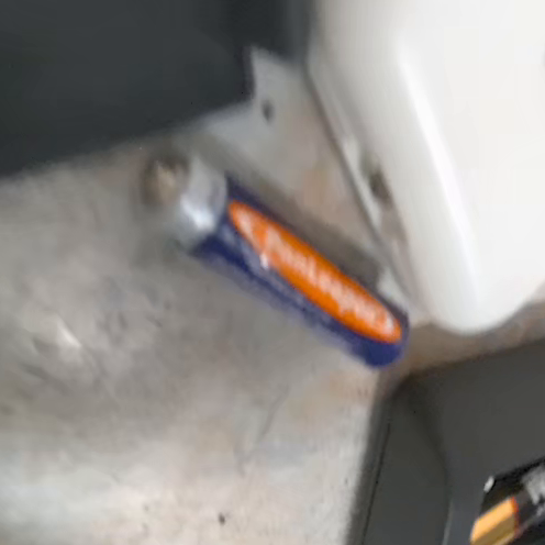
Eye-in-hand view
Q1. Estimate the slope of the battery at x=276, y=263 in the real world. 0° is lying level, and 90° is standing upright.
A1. 1°

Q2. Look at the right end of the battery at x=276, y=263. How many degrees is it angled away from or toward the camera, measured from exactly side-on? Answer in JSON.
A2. {"direction": "away", "degrees": 41}

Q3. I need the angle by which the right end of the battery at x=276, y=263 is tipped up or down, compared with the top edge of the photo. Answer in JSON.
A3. {"direction": "down", "degrees": 37}

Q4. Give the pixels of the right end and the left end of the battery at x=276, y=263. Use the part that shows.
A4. x=400, y=355 and x=146, y=167

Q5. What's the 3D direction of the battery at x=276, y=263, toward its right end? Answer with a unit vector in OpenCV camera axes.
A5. (0.64, 0.43, 0.64)

